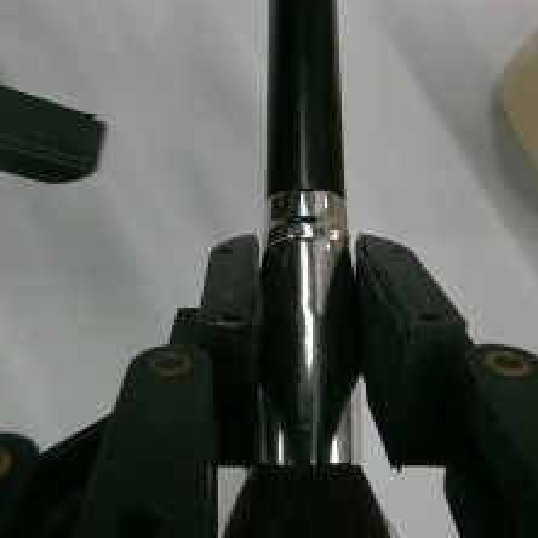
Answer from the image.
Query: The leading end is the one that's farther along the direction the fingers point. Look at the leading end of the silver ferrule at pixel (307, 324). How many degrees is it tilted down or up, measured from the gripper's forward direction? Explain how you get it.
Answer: Ends: upper (307, 192); lower (307, 465)
Axis, lower to upper (right, down, forward): x=0.02, y=-0.98, z=0.21
Fingers: x=-0.02, y=-0.35, z=0.94
Result: up by 58 degrees
